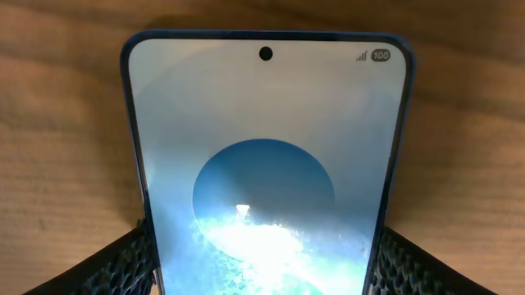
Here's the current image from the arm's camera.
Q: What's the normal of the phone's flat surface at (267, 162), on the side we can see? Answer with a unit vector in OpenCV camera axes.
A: [-0.03, 0.36, -0.93]
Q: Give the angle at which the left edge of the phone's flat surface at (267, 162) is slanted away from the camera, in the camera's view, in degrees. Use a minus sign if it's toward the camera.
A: 1
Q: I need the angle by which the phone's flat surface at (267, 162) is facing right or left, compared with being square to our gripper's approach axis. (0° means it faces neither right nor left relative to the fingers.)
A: 1 degree left.
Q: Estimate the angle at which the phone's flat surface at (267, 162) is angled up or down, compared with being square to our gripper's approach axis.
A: 5 degrees up.
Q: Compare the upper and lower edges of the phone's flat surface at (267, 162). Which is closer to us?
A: Upper.
